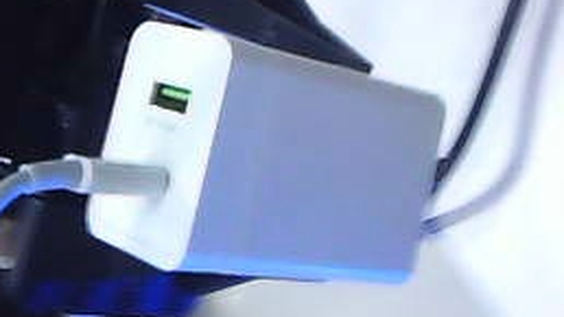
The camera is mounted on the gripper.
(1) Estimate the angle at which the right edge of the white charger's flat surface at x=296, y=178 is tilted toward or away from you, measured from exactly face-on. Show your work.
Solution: Normal (right, down, forward): x=0.66, y=0.23, z=-0.71
Result: away from me by 44 deg
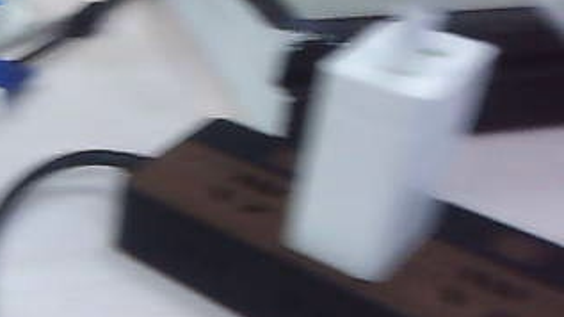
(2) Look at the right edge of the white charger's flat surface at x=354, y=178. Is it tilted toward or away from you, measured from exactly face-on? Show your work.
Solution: Normal (right, down, forward): x=-0.52, y=0.40, z=-0.76
Result: toward me
